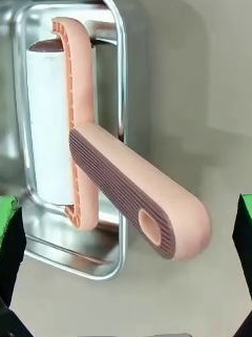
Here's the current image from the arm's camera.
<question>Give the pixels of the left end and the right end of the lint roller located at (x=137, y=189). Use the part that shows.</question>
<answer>(x=71, y=128) and (x=204, y=248)</answer>
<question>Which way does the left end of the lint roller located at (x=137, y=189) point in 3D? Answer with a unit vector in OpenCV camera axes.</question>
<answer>[-0.46, -0.40, 0.79]</answer>
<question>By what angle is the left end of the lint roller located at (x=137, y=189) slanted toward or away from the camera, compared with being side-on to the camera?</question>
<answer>Away by 52°.</answer>
